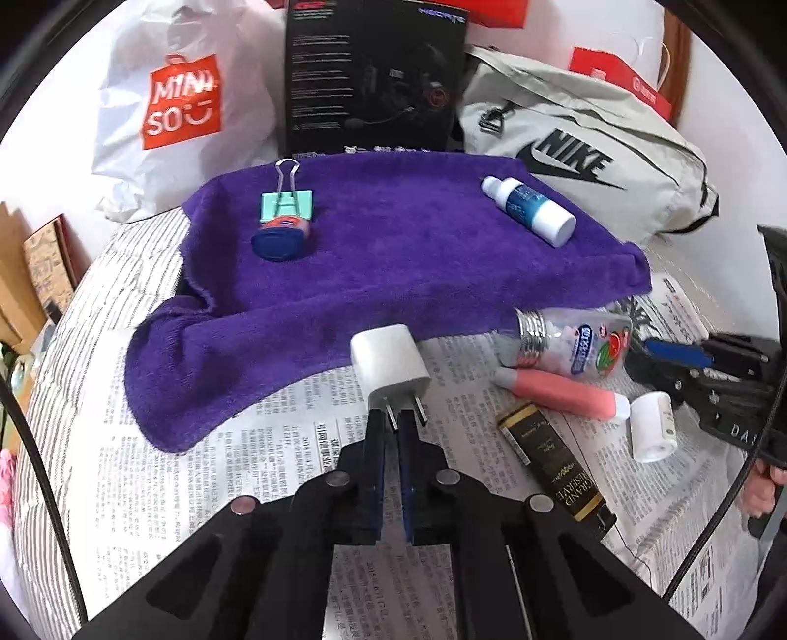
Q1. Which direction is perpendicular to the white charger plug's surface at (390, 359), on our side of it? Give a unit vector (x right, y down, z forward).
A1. [0.07, -0.65, -0.76]

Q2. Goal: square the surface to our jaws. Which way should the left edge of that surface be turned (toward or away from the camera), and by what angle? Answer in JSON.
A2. {"turn": "away", "degrees": 3}

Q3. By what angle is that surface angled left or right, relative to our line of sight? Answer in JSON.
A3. {"direction": "right", "degrees": 4}

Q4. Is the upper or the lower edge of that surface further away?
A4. Upper.

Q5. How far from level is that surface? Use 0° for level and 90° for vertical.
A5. 1°.

